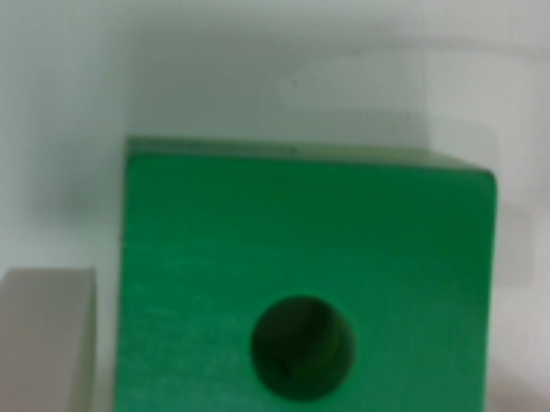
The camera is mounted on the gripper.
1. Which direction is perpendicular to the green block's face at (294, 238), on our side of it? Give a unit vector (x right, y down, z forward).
x=0.15, y=0.19, z=-0.97
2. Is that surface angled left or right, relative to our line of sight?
Right.
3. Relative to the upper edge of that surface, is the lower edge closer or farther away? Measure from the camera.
Farther away.
